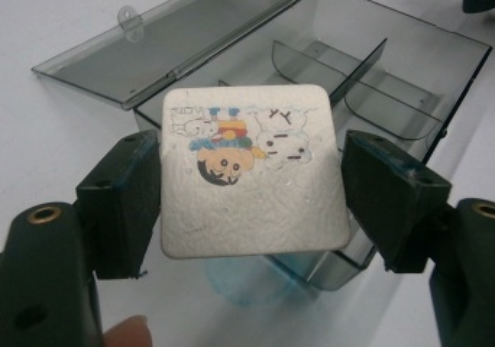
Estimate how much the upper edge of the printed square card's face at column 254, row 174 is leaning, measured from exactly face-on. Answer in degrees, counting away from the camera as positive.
21

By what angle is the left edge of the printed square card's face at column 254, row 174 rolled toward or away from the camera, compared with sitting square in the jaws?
1° toward the camera

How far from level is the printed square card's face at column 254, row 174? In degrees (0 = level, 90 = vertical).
14°

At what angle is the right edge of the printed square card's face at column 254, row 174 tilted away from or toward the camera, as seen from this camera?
4° away from the camera

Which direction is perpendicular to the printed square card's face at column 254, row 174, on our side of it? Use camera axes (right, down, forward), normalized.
(0.05, -0.36, -0.93)

